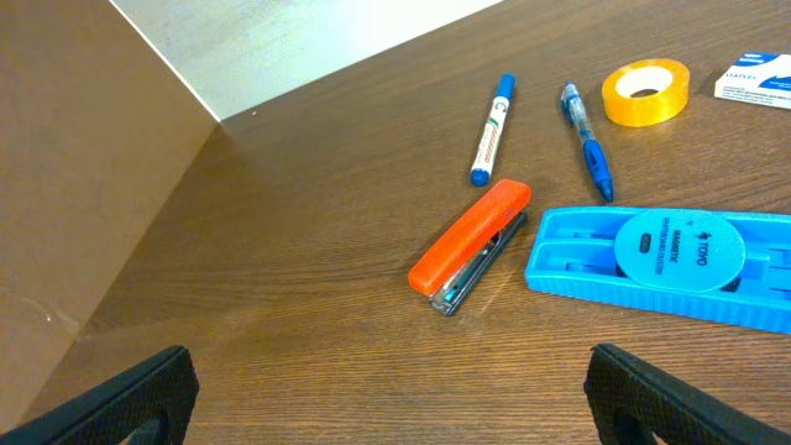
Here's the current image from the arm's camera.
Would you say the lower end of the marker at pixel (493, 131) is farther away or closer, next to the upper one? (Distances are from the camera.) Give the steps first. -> Ends: lower (476, 186); upper (510, 73)
Axis, upper to lower (right, down, forward): (-0.33, 0.78, -0.54)
Result: closer
